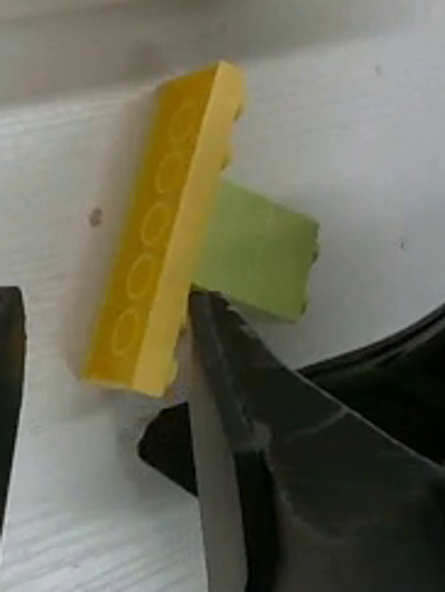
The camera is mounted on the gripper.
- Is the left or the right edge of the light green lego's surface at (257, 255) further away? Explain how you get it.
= Normal (right, down, forward): x=0.58, y=-0.01, z=-0.81
Result: The right edge.
